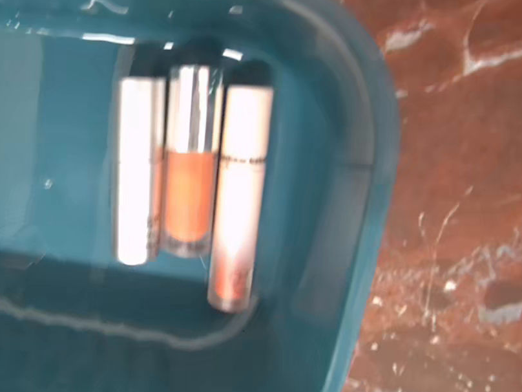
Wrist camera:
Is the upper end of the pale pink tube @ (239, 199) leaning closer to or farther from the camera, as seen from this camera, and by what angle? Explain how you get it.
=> Ends: upper (251, 85); lower (227, 312)
Axis, lower to upper (right, down, forward): x=0.12, y=-0.96, z=-0.26
Result: closer by 17 deg
